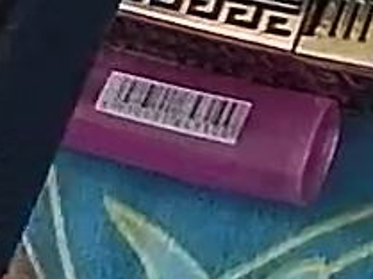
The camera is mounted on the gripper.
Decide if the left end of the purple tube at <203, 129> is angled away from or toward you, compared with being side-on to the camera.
Away.
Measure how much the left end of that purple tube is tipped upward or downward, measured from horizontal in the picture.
15° up.
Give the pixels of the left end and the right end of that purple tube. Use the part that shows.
<75, 91> and <333, 161>
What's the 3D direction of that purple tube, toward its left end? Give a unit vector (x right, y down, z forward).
x=-0.87, y=-0.23, z=0.43
